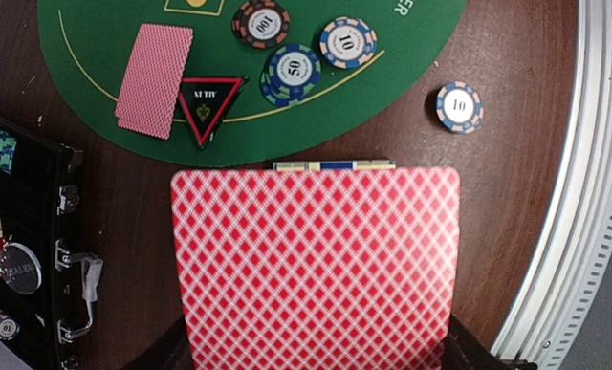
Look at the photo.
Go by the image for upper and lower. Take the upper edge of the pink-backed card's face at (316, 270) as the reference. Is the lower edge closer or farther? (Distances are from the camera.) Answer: farther
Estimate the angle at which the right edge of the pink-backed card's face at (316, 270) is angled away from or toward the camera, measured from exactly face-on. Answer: away by 2°
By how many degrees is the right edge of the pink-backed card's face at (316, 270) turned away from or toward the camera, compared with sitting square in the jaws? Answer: away by 2°
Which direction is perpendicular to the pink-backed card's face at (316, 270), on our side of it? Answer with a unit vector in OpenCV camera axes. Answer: [0.00, 0.14, -0.99]
